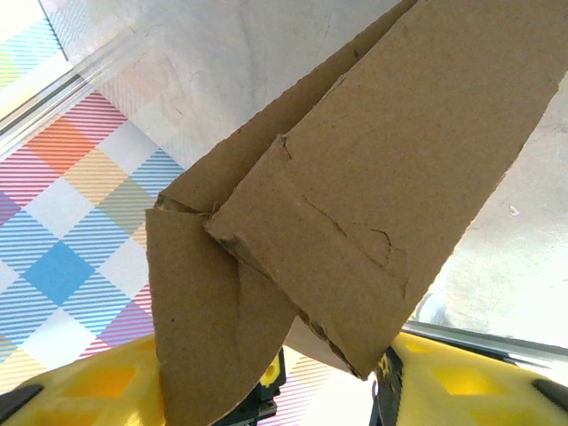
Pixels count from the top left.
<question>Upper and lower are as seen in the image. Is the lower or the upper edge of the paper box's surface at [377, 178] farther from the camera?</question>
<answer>upper</answer>
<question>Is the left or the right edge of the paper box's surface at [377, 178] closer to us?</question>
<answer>left</answer>
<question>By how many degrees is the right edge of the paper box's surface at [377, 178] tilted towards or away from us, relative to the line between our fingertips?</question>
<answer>9 deg away</answer>
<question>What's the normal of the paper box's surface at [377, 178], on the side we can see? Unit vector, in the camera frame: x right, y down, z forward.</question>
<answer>x=0.15, y=-0.09, z=-0.98</answer>
